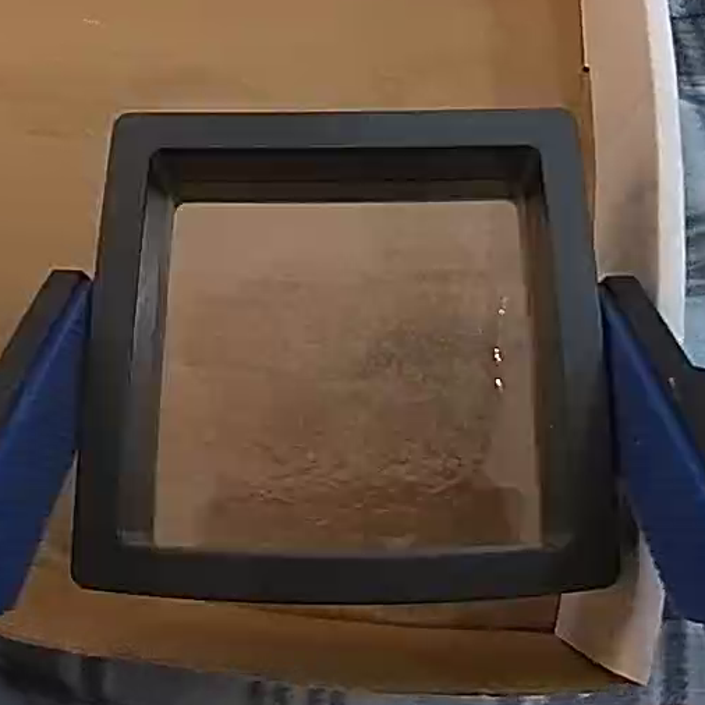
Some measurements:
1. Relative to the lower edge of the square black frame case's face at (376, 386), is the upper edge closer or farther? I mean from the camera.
farther
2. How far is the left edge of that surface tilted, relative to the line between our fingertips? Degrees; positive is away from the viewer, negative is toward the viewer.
6
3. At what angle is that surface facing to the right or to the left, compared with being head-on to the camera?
left by 3°
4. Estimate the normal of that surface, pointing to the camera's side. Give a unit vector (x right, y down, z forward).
x=-0.07, y=-0.21, z=-0.97
